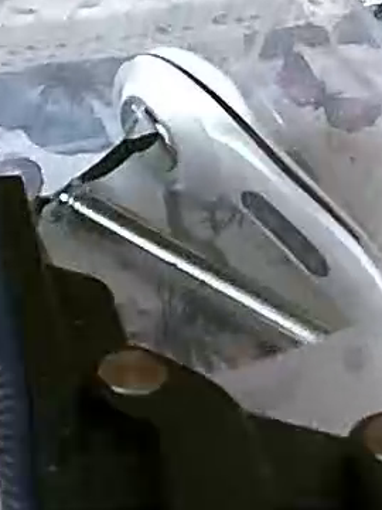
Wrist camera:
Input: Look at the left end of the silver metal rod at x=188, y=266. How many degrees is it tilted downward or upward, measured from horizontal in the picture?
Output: 31 deg up.
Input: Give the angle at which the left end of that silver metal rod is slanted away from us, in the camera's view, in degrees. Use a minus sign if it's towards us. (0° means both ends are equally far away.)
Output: -2
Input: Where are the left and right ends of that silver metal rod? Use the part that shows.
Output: x=56, y=186 and x=319, y=343
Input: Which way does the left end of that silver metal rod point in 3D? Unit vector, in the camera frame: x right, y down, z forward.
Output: [-0.85, -0.52, -0.03]
